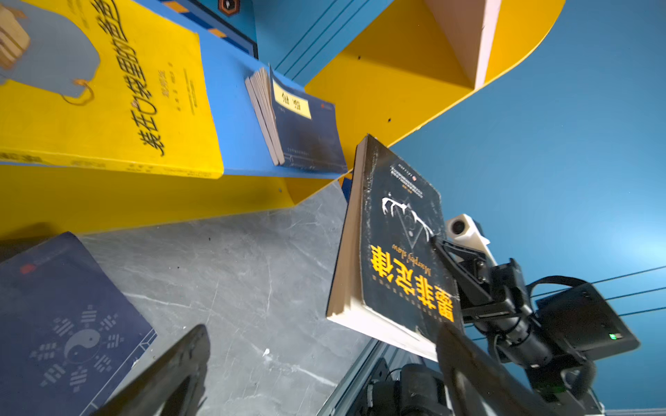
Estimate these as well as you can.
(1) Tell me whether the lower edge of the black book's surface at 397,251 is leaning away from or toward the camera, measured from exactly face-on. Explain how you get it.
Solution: Normal (right, down, forward): [0.61, -0.43, -0.67]
Result: toward the camera
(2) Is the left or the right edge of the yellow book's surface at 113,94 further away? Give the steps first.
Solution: Normal (right, down, forward): [0.79, -0.36, -0.49]
Result: the right edge
